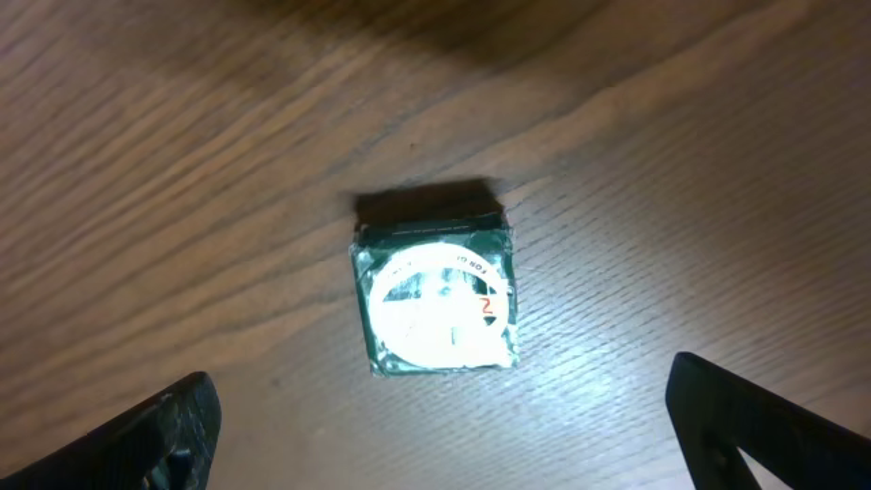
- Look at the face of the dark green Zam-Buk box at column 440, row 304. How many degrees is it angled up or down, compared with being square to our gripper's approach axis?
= 9 degrees up
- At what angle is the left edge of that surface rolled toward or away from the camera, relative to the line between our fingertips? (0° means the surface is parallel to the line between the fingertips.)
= 2 degrees away from the camera
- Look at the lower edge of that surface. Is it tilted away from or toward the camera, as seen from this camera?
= Away from the camera
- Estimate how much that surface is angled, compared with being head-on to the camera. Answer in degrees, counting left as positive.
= 2
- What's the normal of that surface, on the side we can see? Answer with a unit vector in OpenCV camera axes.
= [-0.04, 0.28, -0.96]
